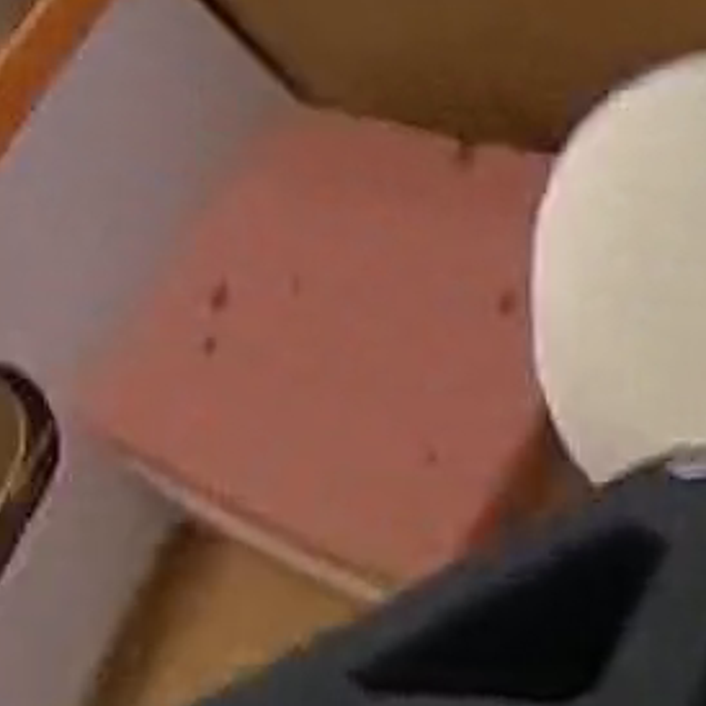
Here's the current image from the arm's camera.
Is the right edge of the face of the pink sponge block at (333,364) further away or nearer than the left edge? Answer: Nearer.
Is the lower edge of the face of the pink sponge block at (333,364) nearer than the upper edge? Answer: Yes.
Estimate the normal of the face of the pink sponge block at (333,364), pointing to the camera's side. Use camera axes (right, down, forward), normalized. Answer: x=-0.58, y=-0.57, z=-0.58
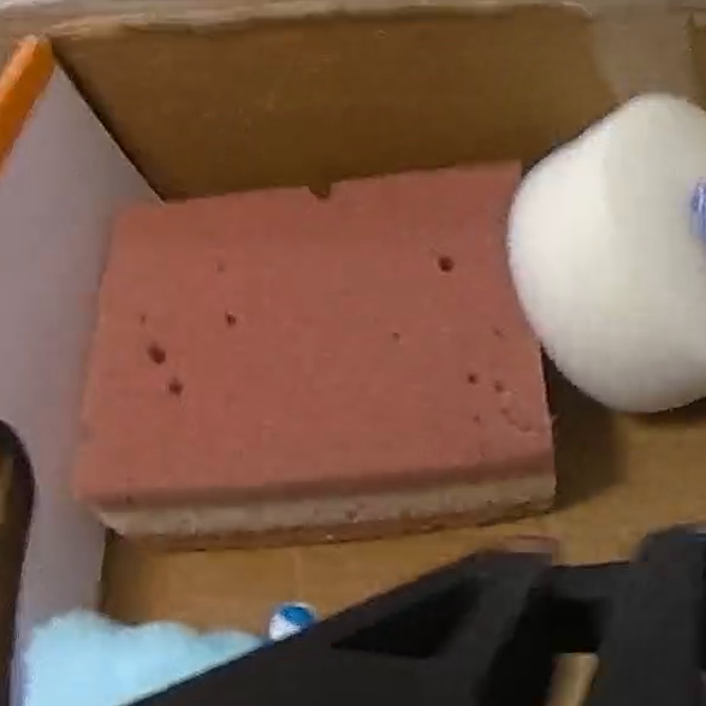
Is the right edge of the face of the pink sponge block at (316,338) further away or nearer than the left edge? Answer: Nearer.
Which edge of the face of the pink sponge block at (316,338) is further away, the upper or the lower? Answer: Upper.
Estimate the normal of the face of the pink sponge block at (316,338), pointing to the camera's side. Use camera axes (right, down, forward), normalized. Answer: x=-0.22, y=-0.51, z=-0.83
